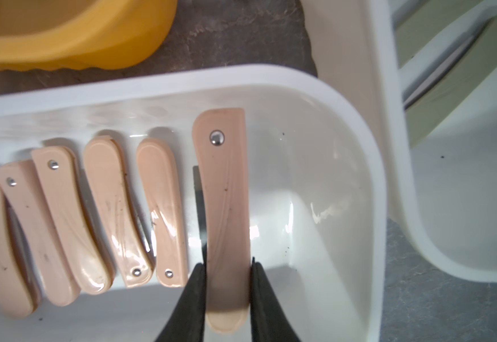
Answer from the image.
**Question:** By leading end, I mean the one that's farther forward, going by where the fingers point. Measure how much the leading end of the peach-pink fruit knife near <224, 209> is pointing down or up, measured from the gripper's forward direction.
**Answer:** up by 70 deg

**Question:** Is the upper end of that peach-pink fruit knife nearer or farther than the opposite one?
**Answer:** nearer

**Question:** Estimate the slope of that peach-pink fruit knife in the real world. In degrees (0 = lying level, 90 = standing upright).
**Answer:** 6 deg

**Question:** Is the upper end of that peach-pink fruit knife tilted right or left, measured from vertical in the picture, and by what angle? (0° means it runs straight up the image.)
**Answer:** left by 4 deg

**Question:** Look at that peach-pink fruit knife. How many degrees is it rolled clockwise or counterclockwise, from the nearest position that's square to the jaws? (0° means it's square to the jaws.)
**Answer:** counterclockwise by 5 deg

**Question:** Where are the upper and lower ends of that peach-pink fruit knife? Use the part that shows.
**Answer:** <217, 109> and <233, 332>

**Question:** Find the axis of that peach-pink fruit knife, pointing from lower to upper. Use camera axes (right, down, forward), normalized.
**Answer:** (-0.06, -0.99, -0.14)

